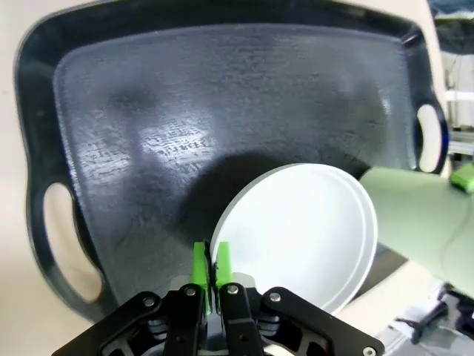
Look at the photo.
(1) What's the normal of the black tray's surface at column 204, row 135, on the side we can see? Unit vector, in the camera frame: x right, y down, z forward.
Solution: (0.38, 0.17, -0.91)
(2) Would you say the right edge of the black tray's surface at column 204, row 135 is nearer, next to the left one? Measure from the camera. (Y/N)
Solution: N
